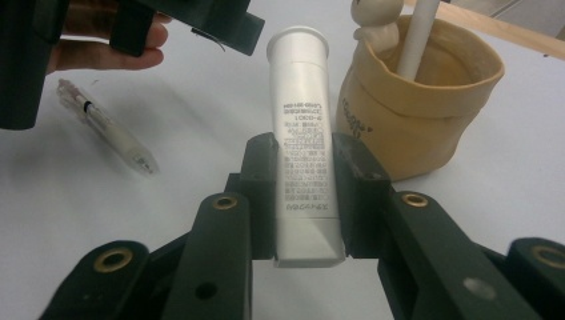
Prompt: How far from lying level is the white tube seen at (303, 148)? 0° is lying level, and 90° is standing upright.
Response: 17 deg

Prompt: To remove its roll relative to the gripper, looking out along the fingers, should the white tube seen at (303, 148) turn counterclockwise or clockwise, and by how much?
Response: turn it 3 deg clockwise

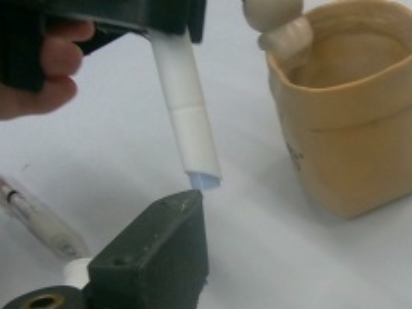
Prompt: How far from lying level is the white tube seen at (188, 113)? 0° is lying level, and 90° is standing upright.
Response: 52 deg

